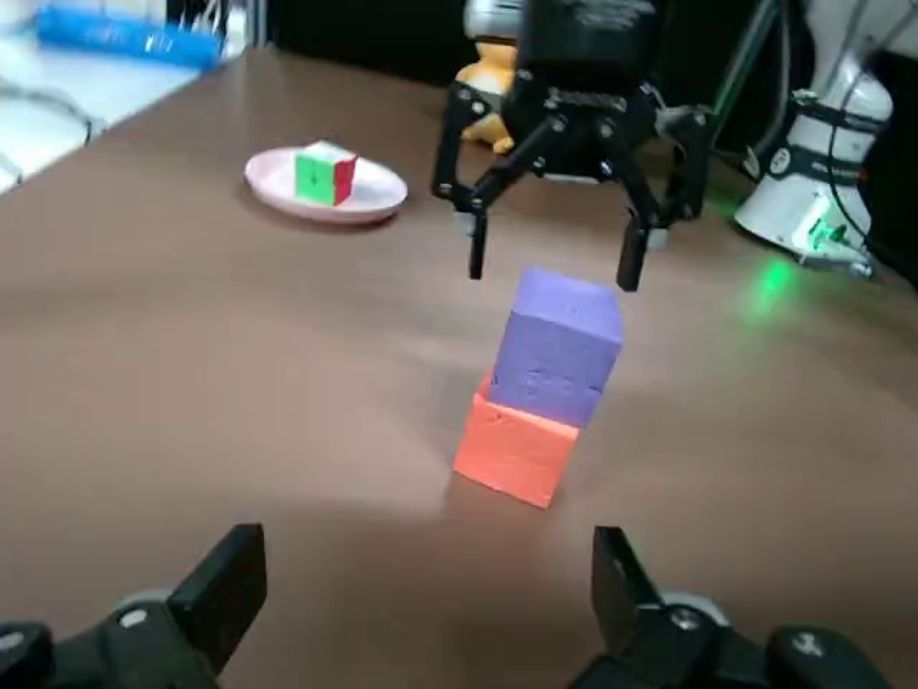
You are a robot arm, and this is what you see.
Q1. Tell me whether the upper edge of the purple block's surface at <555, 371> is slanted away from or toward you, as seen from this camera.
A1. Toward

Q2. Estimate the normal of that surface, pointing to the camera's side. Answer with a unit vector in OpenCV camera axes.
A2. (-0.21, 0.49, -0.84)

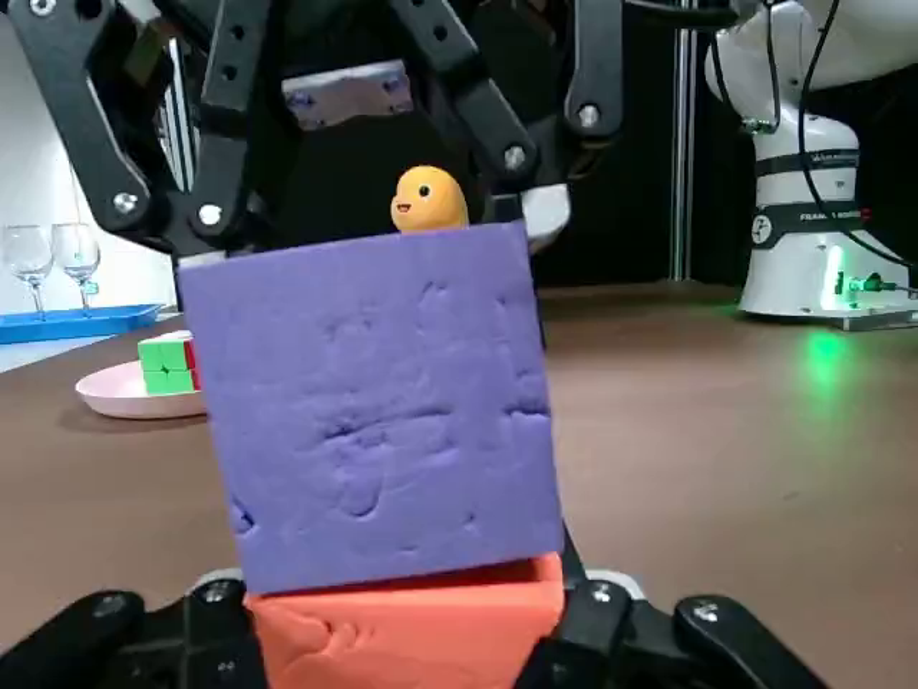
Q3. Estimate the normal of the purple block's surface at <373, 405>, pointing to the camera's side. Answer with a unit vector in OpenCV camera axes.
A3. (0.00, 0.09, -1.00)

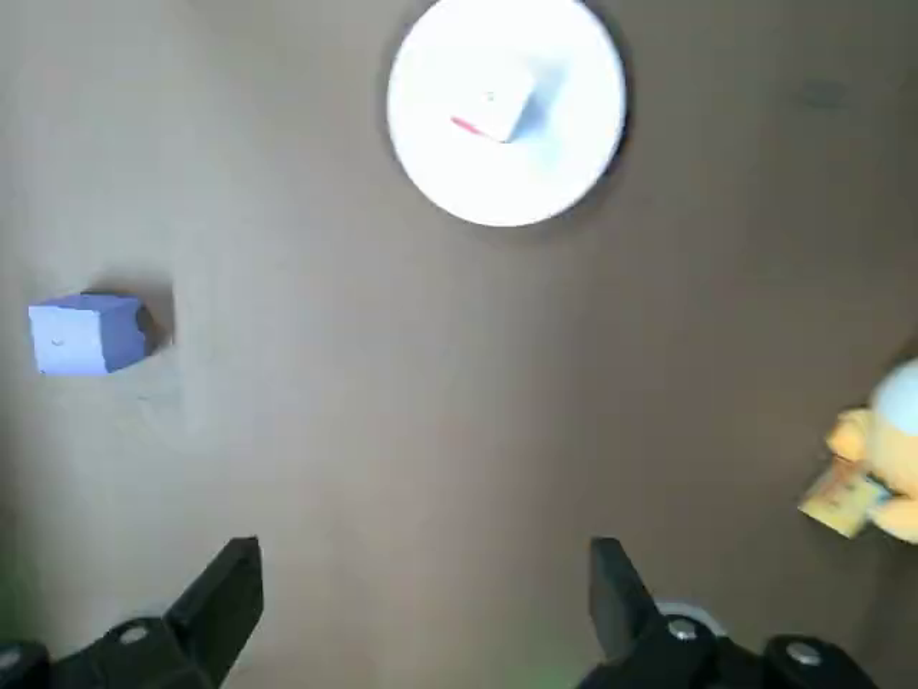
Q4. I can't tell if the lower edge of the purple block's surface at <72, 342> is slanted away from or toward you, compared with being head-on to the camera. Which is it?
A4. Away

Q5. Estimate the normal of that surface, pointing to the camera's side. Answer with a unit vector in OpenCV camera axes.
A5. (-0.01, 0.26, -0.96)

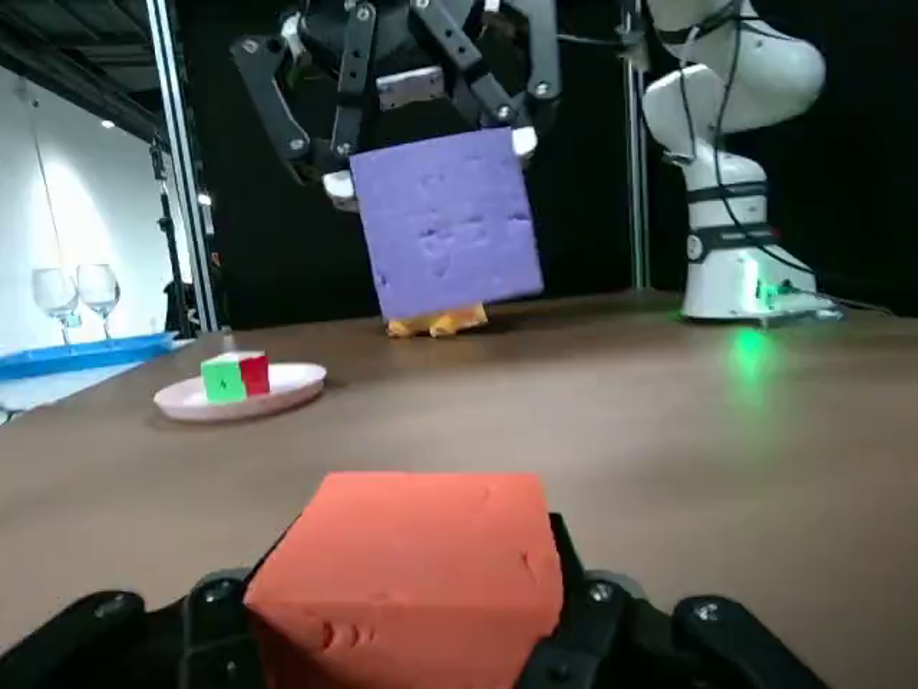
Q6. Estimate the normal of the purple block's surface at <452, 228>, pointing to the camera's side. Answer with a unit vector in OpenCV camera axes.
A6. (-0.01, -0.22, -0.97)

